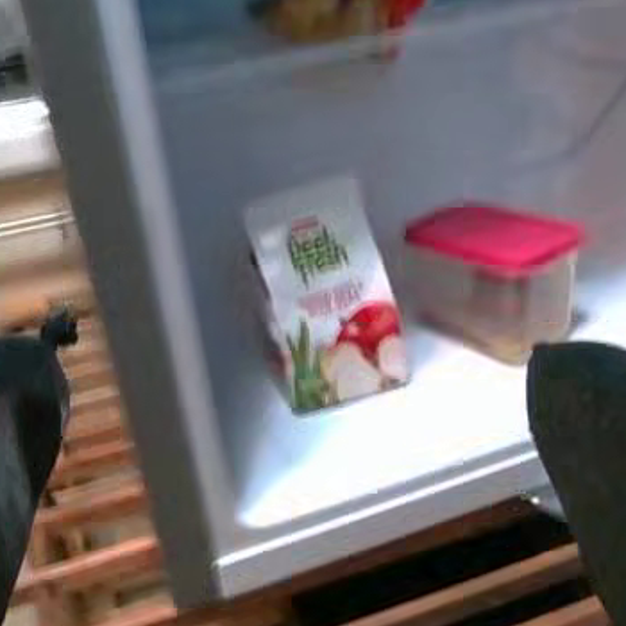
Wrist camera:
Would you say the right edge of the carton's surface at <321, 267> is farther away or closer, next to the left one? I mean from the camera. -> Farther away
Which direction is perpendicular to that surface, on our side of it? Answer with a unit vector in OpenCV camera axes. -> x=0.29, y=-0.01, z=-0.96
